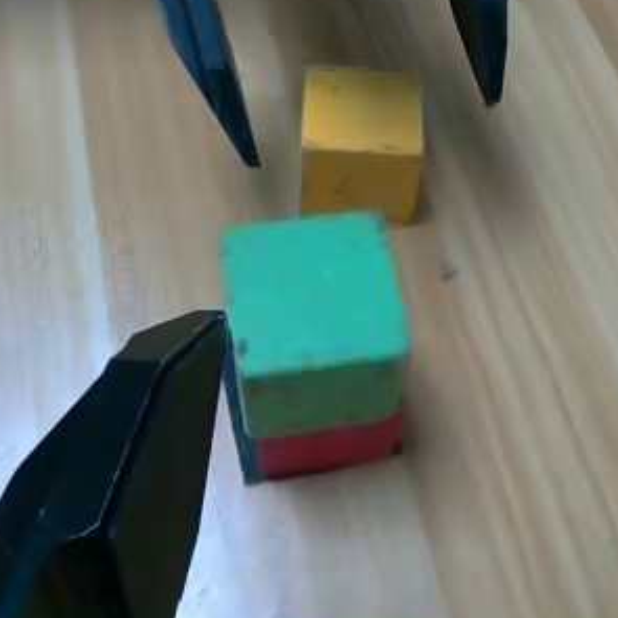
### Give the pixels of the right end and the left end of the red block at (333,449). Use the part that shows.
(405,437) and (259,461)

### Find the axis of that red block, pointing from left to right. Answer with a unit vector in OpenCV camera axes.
(0.99, -0.14, 0.09)

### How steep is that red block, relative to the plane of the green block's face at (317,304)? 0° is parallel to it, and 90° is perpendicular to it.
1°.

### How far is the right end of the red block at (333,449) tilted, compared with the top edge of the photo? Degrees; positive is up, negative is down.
10

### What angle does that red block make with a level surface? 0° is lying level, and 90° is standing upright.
1°.

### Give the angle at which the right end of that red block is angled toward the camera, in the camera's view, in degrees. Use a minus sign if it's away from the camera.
-6

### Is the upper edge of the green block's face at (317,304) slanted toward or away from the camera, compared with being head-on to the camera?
Away.

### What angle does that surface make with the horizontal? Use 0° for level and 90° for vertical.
1°.

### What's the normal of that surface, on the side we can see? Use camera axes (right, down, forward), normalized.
(-0.01, -0.48, -0.88)

